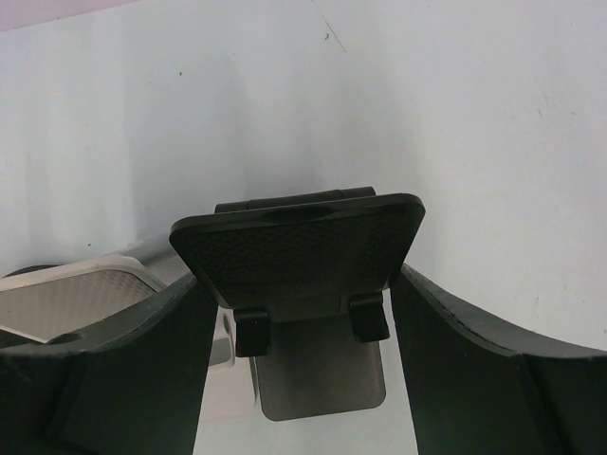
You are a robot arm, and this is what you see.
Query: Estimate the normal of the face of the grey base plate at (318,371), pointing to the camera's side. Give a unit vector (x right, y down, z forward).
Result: [-0.05, -0.07, -1.00]
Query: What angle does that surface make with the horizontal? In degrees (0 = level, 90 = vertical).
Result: 5°
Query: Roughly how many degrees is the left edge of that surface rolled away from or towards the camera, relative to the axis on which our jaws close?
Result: away from the camera by 2°
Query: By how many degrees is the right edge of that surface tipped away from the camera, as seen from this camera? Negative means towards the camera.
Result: -1
